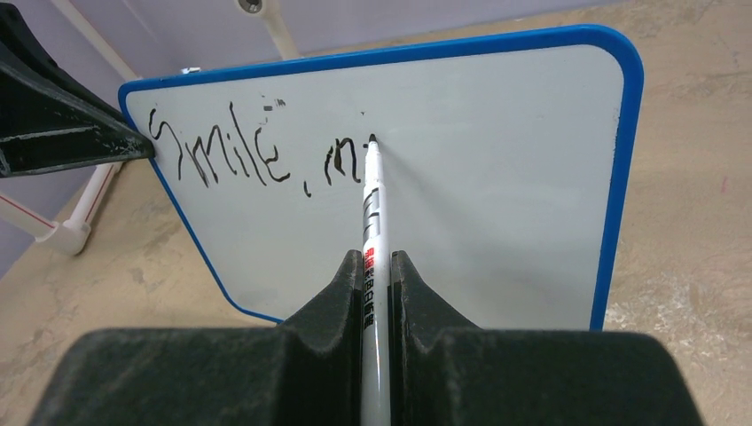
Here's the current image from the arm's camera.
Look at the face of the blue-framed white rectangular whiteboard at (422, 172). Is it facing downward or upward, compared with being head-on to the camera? down
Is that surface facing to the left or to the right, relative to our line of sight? left
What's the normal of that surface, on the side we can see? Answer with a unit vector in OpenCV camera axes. (-0.39, 0.55, -0.74)
